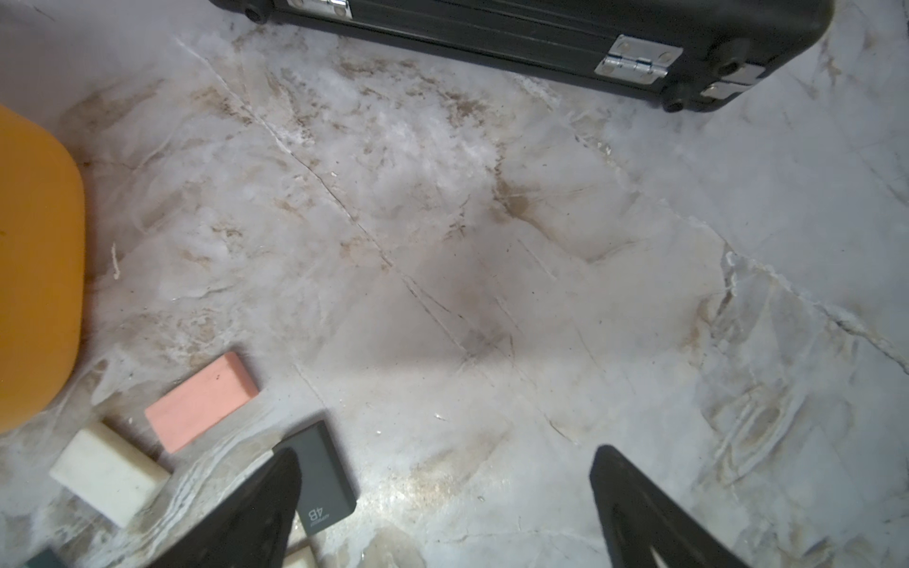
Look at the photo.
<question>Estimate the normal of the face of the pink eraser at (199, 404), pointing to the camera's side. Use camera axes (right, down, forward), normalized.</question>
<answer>(0.09, -0.04, -0.99)</answer>
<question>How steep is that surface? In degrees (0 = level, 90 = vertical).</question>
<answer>1 degree</answer>
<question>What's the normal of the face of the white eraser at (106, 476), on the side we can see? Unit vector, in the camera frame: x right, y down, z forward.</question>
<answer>(0.10, -0.06, -0.99)</answer>
